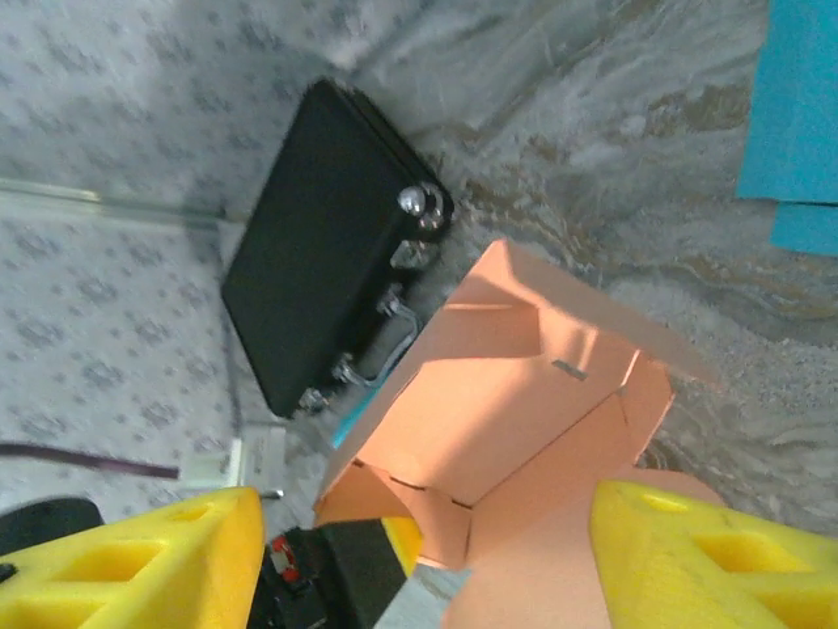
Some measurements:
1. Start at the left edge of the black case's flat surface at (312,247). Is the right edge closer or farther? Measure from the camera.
Closer.
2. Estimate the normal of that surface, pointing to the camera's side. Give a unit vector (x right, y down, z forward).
[-0.70, 0.00, -0.71]
